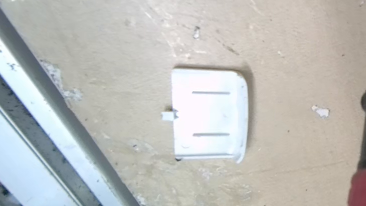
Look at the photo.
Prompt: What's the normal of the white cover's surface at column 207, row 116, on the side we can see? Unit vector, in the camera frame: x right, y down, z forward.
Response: (-0.22, 0.48, -0.85)

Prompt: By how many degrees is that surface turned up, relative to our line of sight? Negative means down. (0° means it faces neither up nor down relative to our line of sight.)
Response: -31

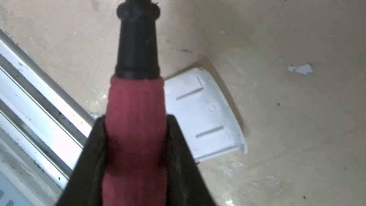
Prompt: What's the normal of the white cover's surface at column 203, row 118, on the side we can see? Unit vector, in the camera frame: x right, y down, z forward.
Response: (-0.12, 0.54, -0.83)

